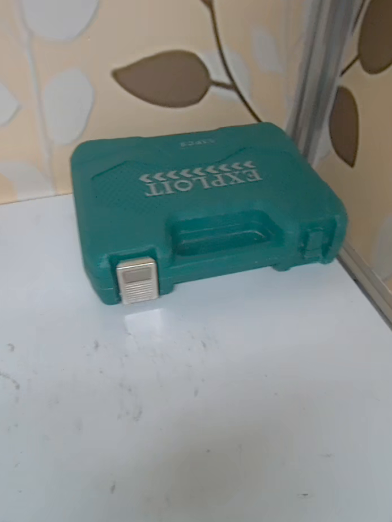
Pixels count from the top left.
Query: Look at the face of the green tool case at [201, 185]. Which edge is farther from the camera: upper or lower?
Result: The upper edge
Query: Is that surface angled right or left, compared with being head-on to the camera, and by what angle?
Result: Right by 4°
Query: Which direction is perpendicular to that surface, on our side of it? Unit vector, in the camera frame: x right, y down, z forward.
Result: (0.03, -0.76, -0.65)
